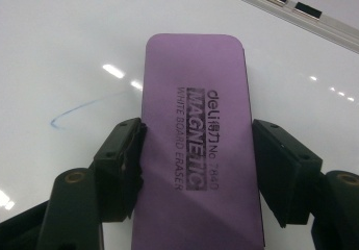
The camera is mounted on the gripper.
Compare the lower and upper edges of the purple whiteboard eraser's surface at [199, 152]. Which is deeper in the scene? The upper edge
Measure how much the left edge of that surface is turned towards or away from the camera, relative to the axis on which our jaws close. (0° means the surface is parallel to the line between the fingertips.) Away from the camera by 2 degrees
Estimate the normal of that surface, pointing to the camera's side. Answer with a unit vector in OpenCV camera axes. (0.00, -0.32, -0.95)
